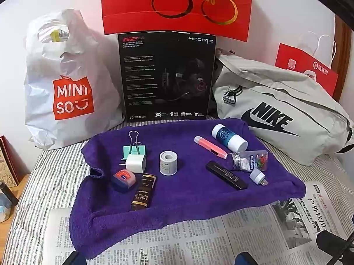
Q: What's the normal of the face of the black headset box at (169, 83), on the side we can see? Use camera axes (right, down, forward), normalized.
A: [0.17, 0.53, -0.83]
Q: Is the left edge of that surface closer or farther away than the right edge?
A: Closer
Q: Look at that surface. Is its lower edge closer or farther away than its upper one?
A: Farther away
